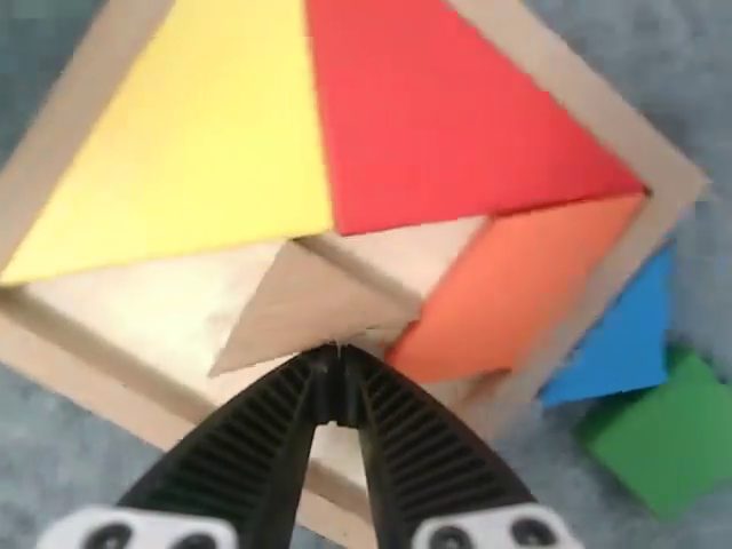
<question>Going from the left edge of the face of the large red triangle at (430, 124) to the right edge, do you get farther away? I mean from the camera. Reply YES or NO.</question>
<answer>YES</answer>
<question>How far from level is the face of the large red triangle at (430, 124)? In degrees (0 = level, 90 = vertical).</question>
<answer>4°</answer>
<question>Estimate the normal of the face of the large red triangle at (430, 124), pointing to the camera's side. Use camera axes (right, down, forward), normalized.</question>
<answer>[0.15, 0.25, -0.96]</answer>
